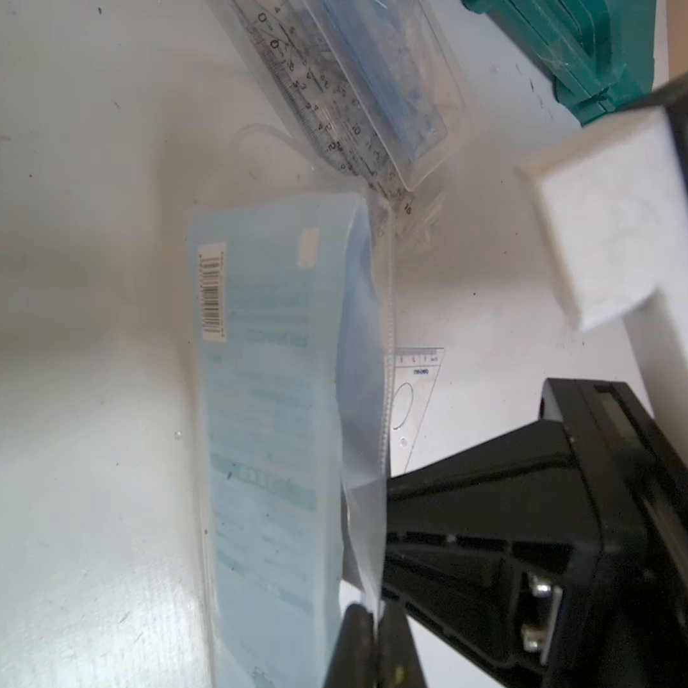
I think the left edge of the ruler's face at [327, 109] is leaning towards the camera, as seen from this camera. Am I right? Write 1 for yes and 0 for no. 1
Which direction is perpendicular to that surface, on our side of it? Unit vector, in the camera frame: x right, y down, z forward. [0.57, -0.07, -0.82]
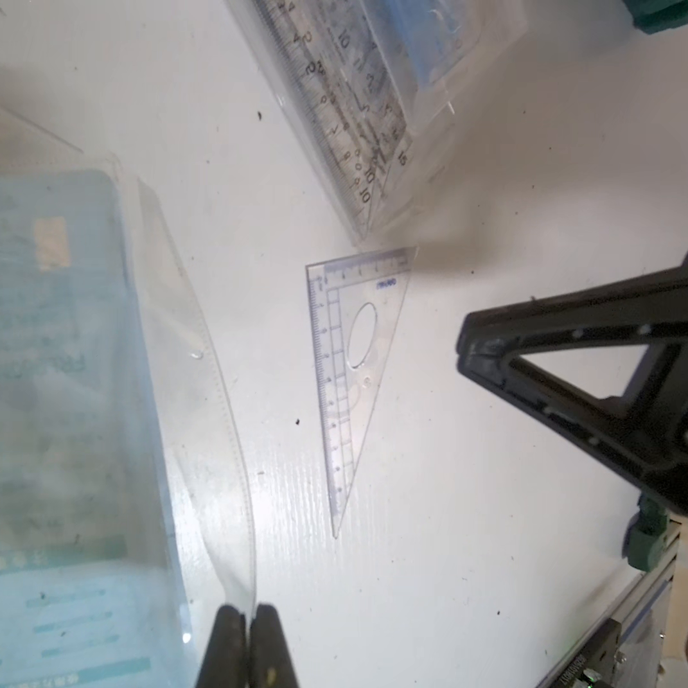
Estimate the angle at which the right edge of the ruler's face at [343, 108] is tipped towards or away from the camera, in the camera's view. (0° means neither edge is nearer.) Away by 45°.
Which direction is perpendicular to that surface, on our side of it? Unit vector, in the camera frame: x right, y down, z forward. [0.70, 0.12, -0.70]
